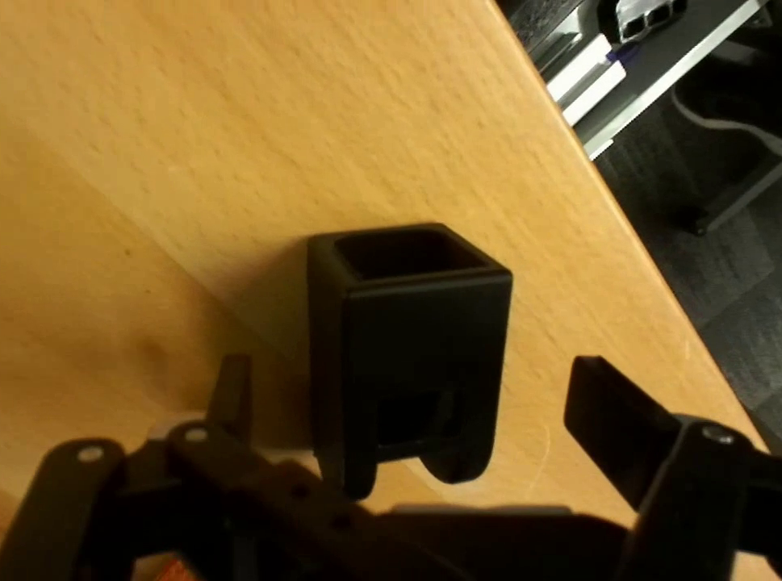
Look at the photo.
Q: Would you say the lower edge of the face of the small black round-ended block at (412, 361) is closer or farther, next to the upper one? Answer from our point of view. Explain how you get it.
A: Normal (right, down, forward): (0.33, 0.39, -0.86)
Result: Farther
